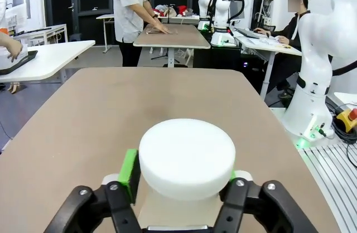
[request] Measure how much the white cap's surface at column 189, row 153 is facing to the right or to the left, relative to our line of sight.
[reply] 0°
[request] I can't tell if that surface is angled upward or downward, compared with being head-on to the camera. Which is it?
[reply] up
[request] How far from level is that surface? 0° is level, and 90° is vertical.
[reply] 4°
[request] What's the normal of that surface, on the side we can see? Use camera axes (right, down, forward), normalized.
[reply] [-0.03, -0.82, -0.57]
